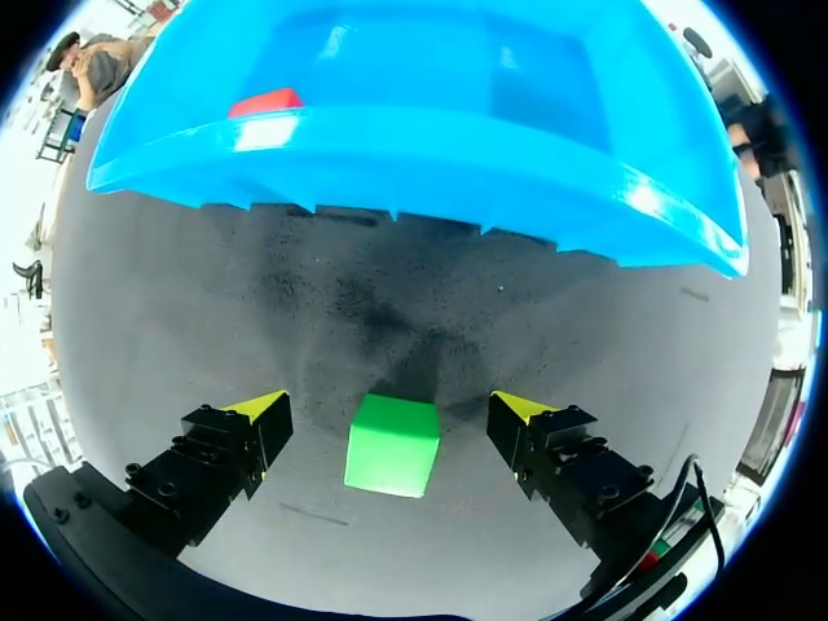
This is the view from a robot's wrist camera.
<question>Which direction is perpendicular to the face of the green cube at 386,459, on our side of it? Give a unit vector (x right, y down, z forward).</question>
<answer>[-0.03, 0.13, -0.99]</answer>
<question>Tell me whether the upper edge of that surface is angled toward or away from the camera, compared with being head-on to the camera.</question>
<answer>Toward the camera</answer>
